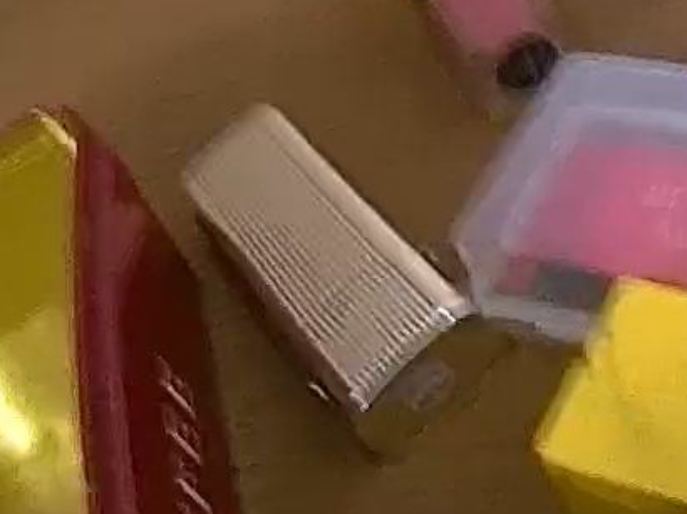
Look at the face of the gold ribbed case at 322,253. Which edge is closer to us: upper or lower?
lower
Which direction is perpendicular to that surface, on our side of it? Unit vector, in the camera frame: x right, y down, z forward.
x=-0.39, y=-0.60, z=-0.70
